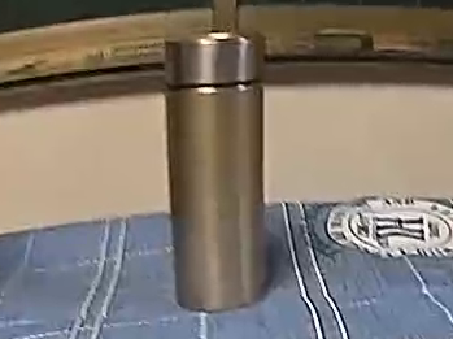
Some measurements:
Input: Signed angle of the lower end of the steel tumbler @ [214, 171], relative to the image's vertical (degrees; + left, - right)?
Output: -3
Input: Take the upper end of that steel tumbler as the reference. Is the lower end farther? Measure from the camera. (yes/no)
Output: Yes.
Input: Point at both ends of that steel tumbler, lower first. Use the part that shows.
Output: [224, 310] and [209, 33]
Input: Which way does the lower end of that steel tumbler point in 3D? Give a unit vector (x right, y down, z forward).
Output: (0.07, 0.98, 0.19)
